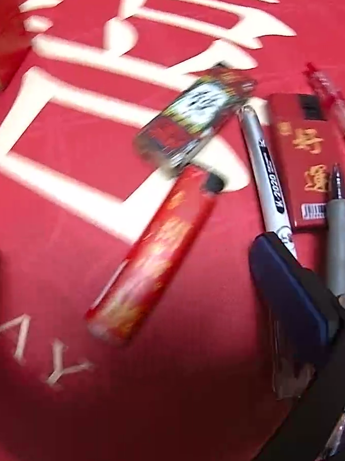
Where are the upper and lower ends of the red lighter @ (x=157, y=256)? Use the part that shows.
(x=210, y=171) and (x=99, y=338)
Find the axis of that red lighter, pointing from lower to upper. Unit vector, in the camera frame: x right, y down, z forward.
[0.51, -0.81, 0.27]
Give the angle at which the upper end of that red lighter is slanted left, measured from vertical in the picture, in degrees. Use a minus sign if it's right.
-34
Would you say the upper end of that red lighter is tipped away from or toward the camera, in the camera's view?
Away from the camera.
